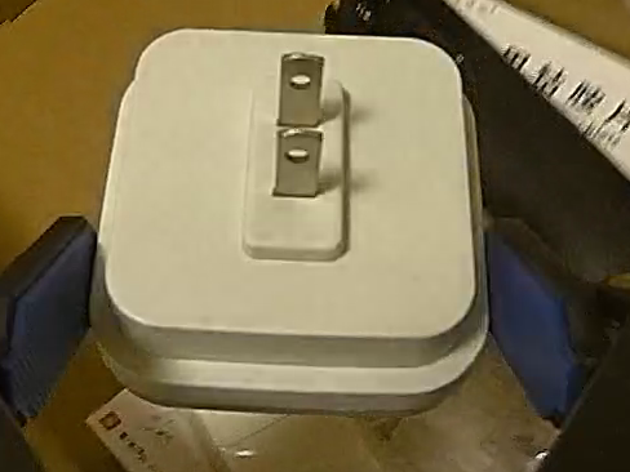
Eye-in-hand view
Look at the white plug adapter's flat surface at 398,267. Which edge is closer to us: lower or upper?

Lower.

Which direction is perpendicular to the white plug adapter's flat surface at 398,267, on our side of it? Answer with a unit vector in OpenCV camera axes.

[0.04, -0.48, -0.88]

